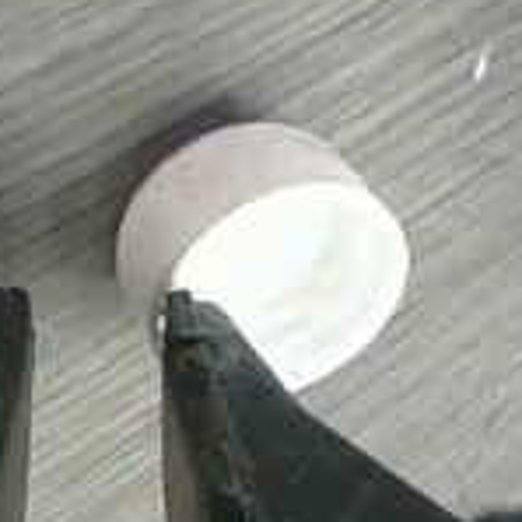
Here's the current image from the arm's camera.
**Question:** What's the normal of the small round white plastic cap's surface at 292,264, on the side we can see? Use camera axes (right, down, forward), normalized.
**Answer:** (0.47, 0.52, -0.71)

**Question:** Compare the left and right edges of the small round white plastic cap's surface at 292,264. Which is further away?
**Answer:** Right.

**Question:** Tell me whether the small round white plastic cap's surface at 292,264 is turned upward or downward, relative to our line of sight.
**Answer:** Down.

